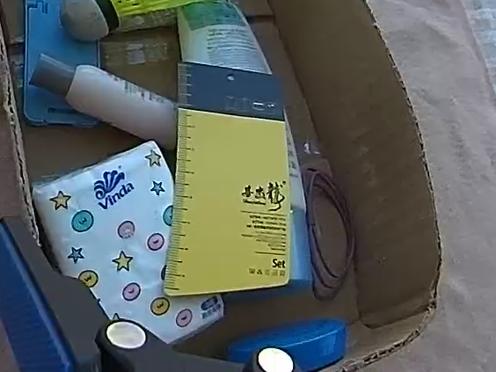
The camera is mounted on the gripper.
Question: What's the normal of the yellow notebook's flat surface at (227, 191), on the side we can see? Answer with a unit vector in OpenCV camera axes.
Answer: (0.31, -0.40, -0.86)

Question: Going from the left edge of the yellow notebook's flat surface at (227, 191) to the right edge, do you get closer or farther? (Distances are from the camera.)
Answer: farther

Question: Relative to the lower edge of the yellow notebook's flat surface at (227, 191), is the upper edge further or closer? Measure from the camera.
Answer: further

